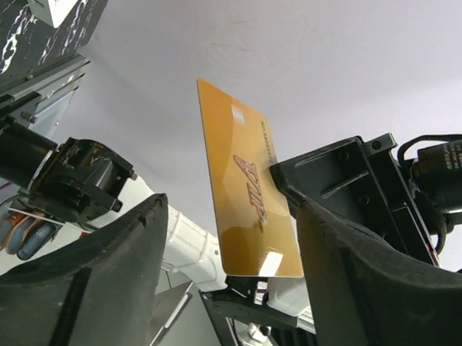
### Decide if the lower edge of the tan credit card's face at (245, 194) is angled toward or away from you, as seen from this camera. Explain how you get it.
Normal (right, down, forward): x=0.74, y=-0.36, z=-0.57
Result: Toward me.

